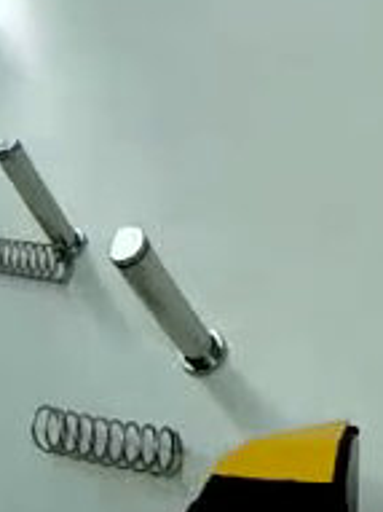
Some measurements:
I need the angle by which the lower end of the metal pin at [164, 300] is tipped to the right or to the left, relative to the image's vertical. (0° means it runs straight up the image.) 36 degrees right
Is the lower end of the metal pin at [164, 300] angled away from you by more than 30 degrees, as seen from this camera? Yes
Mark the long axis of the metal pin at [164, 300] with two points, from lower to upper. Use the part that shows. [216, 368] and [117, 231]
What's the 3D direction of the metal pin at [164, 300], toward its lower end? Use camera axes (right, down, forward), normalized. [0.36, 0.61, 0.71]
